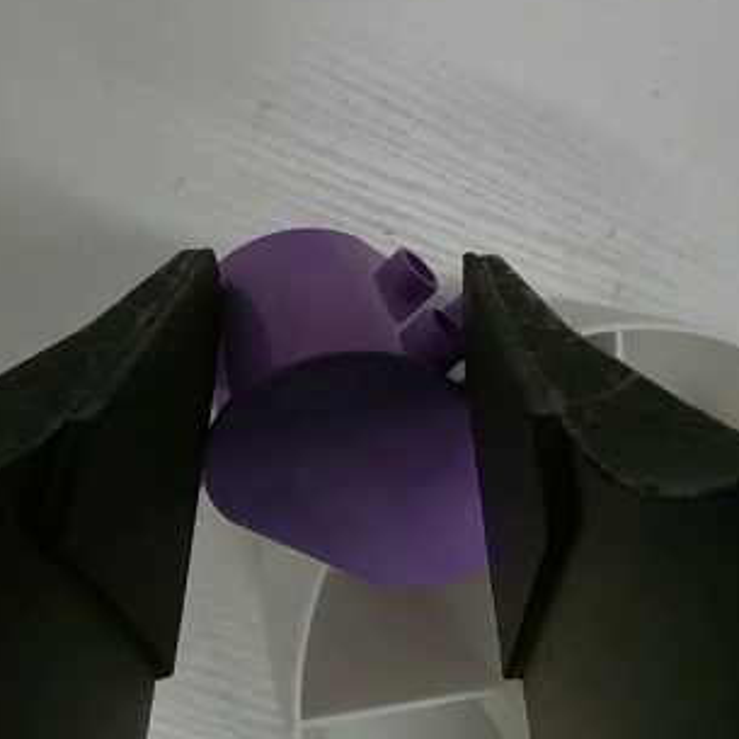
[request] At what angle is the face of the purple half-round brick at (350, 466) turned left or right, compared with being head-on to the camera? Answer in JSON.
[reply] {"direction": "right", "degrees": 9}
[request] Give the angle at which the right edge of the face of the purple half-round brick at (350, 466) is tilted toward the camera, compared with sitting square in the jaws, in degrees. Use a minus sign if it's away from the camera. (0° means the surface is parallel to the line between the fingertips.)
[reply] -7
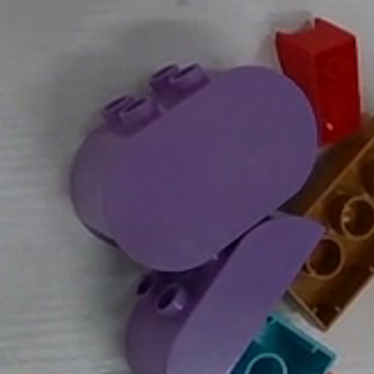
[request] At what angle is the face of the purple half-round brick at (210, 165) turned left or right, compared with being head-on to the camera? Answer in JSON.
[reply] {"direction": "right", "degrees": 24}
